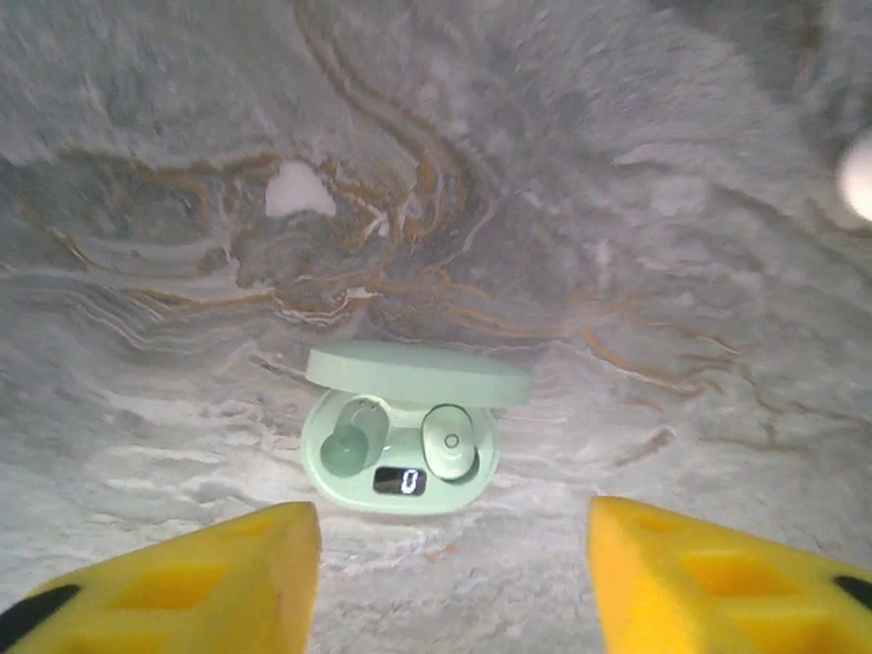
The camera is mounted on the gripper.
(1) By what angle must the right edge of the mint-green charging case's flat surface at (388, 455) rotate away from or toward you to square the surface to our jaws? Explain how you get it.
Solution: Normal (right, down, forward): (0.15, 0.01, -0.99)
Line between the fingertips: (1.00, 0.00, -0.03)
Result: Turn it 10 deg toward me.
